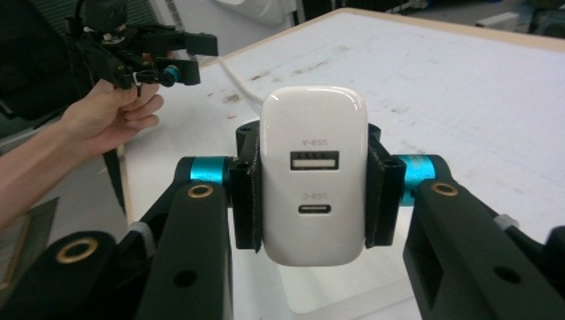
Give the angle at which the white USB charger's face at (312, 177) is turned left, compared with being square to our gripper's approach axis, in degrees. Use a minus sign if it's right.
3
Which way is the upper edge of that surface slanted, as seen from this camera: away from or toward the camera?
Toward the camera.
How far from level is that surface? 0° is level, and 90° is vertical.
58°.
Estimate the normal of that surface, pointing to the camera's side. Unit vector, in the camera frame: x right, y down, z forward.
x=-0.04, y=0.13, z=-0.99
